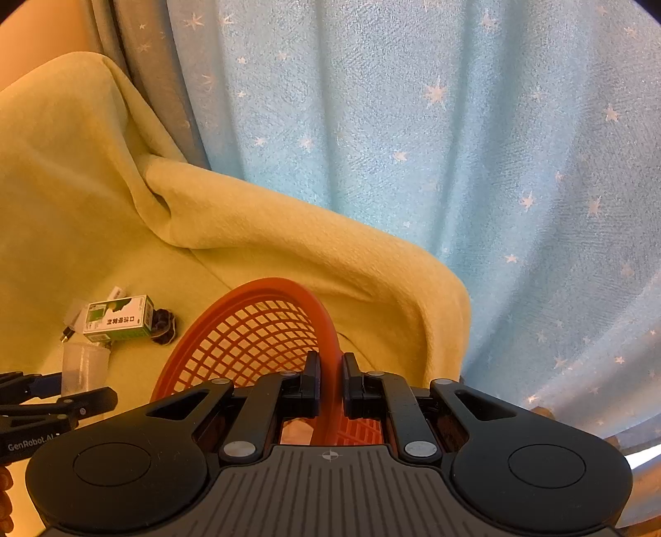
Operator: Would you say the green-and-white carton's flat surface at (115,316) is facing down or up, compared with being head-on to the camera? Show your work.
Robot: Normal (right, down, forward): x=0.04, y=-0.64, z=-0.76
Result: Up
